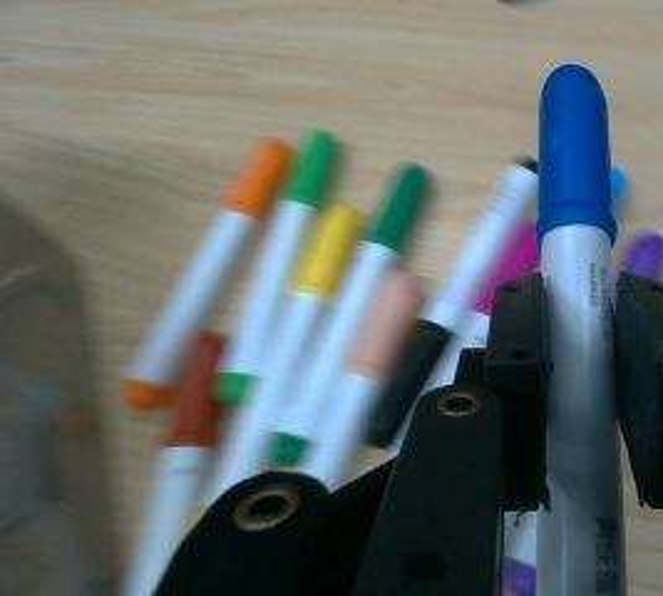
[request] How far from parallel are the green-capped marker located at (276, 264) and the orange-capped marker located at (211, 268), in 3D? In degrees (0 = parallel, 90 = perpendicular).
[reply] 9 degrees
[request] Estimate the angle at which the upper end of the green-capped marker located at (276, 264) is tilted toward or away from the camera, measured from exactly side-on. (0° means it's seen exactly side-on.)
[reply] away by 29 degrees
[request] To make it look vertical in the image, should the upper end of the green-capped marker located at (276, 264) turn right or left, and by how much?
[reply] turn it left by 20 degrees
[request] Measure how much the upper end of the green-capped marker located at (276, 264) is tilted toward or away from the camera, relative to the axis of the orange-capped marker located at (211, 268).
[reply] away by 7 degrees
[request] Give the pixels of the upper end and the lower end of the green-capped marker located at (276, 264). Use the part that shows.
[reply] (325, 131) and (225, 404)
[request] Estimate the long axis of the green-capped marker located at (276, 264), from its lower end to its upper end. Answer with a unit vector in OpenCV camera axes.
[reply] [0.24, -0.87, 0.44]
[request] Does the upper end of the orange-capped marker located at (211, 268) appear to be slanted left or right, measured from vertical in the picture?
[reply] right
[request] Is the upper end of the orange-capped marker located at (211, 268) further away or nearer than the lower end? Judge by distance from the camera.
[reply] further away
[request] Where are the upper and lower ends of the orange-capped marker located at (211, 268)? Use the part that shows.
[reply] (282, 142) and (133, 406)
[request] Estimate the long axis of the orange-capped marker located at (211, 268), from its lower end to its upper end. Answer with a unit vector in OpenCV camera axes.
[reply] [0.36, -0.87, 0.34]
